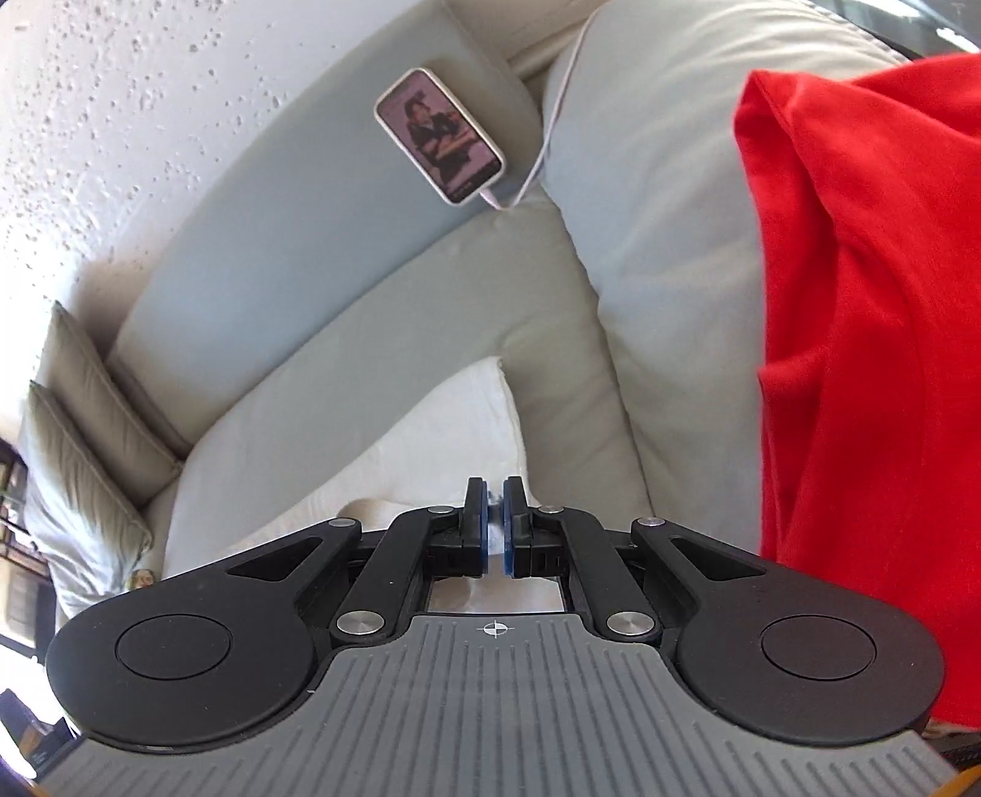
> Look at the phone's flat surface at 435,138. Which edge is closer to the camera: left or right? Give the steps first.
Normal (right, down, forward): [-0.22, 0.51, -0.83]
Result: Right
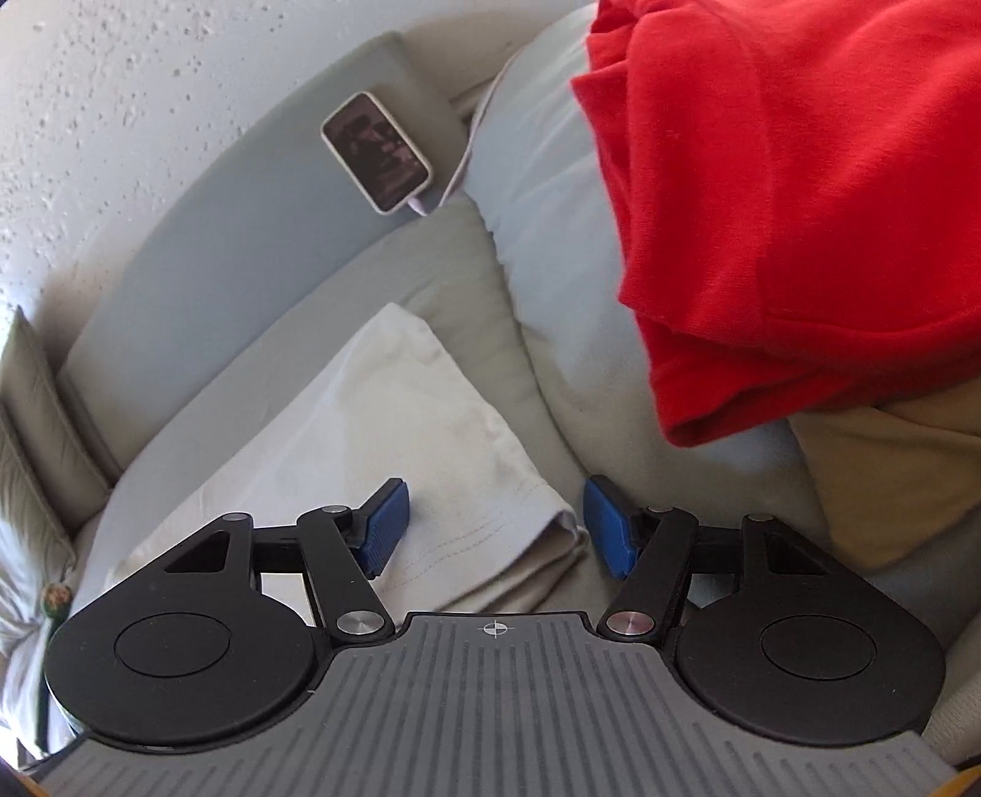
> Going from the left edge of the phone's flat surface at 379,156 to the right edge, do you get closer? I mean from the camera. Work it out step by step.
Normal (right, down, forward): [-0.12, 0.29, -0.95]
Result: Yep
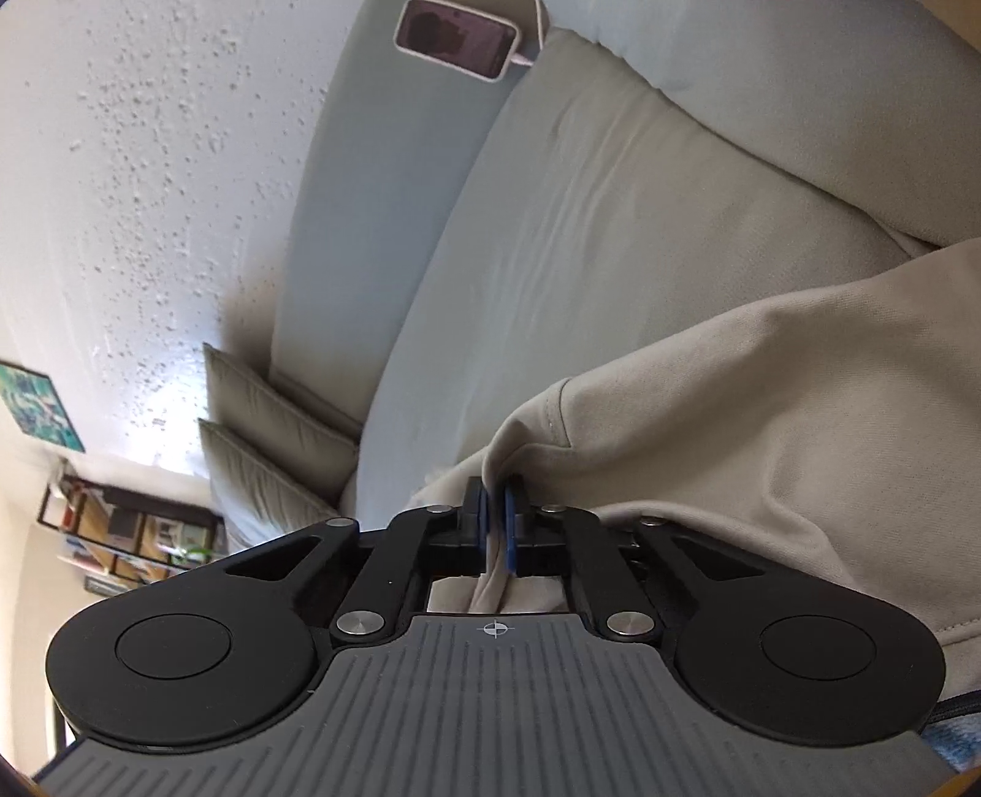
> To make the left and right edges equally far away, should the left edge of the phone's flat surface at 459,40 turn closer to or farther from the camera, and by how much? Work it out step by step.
Normal (right, down, forward): [-0.41, 0.62, -0.67]
Result: Turn it closer to the camera by 28 deg
